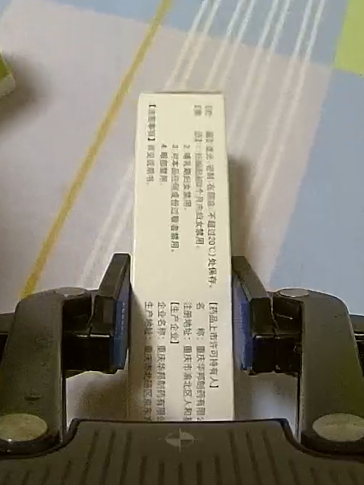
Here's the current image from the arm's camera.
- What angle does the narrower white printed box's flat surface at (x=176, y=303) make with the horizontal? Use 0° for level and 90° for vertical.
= 5°
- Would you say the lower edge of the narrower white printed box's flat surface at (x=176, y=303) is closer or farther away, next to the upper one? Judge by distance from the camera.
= closer
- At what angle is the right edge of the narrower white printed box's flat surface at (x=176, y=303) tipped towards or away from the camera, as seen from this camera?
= towards by 1°
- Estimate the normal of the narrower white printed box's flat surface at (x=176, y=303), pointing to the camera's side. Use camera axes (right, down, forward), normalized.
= [0.00, -0.34, -0.94]
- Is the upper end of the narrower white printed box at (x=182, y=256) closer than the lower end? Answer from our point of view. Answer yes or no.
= no
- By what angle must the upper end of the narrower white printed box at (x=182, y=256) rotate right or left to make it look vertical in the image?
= turn it left by 2°
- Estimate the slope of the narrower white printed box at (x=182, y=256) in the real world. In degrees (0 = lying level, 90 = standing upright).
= 3°
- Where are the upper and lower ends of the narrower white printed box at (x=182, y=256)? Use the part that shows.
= (x=186, y=90) and (x=177, y=421)
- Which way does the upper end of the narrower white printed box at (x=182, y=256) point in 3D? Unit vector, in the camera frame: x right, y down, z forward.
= [0.03, -0.94, 0.33]
